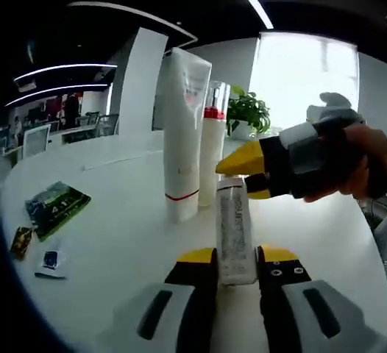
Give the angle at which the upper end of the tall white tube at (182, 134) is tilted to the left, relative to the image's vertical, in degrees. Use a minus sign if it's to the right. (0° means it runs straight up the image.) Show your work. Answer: Ends: upper (191, 48); lower (184, 221)
Result: -2
